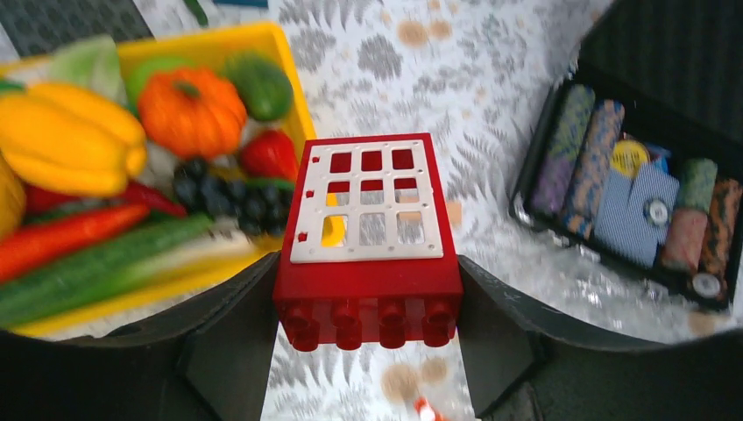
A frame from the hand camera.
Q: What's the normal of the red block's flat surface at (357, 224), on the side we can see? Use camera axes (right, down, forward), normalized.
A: x=-0.05, y=-0.67, z=-0.74
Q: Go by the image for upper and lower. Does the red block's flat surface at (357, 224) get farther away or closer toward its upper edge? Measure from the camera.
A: Farther away
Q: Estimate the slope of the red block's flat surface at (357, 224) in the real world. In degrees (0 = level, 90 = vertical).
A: 33 degrees
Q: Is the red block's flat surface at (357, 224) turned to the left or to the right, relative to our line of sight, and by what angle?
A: Left by 6 degrees
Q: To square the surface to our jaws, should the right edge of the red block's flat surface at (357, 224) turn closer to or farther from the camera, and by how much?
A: Turn it farther from the camera by 3 degrees
